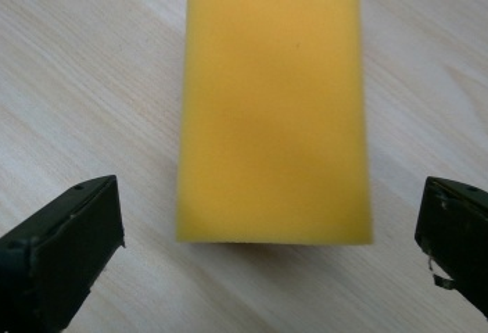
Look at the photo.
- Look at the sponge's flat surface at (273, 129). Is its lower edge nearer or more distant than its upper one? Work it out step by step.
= Normal (right, down, forward): [0.02, -0.18, -0.98]
Result: nearer
